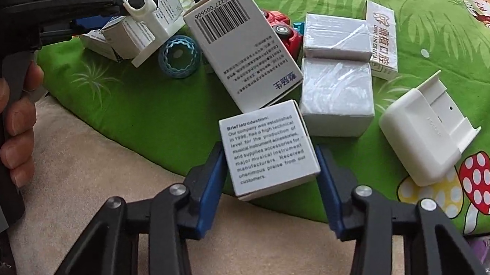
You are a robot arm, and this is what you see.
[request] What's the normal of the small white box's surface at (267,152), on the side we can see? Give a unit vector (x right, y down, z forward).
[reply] (-0.16, -0.28, -0.95)
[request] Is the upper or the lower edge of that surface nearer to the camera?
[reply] Lower.
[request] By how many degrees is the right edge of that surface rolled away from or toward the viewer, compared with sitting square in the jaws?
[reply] Toward by 3°.
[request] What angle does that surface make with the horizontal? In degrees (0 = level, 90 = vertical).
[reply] 3°.
